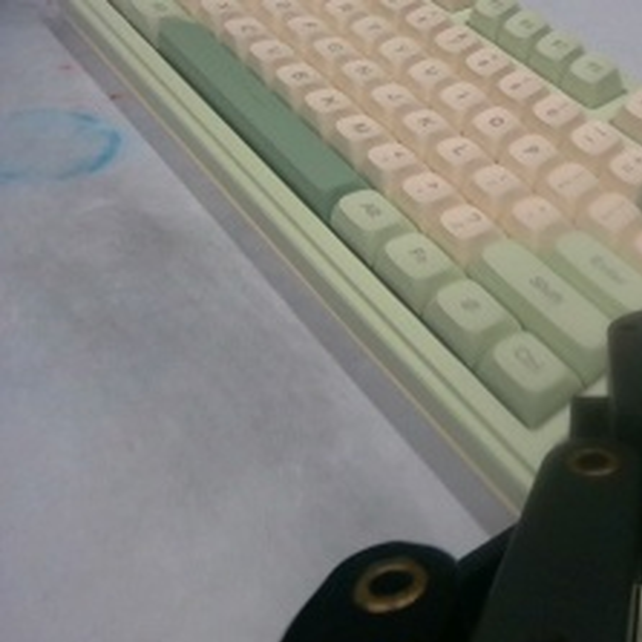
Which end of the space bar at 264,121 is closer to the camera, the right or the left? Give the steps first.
Ends: right 348,203; left 162,23
Axis, left to right (right, down, forward): (0.48, 0.60, -0.64)
Result: right
